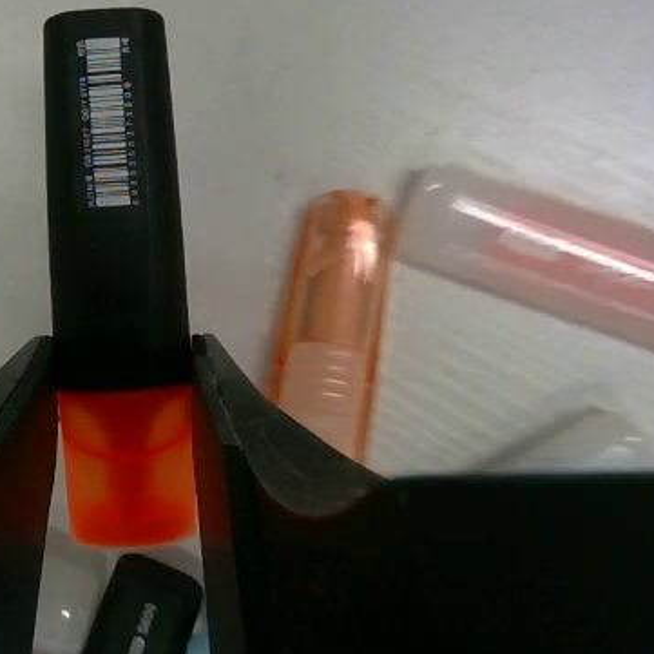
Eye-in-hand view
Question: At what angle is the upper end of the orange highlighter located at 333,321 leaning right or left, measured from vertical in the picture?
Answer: 8° right

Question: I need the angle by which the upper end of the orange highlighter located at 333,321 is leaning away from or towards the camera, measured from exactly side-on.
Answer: 1° away

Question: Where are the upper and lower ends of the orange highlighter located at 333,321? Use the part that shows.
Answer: 351,191 and 315,453

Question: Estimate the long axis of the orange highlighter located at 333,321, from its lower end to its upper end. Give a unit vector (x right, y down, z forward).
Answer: [0.14, -0.99, 0.01]

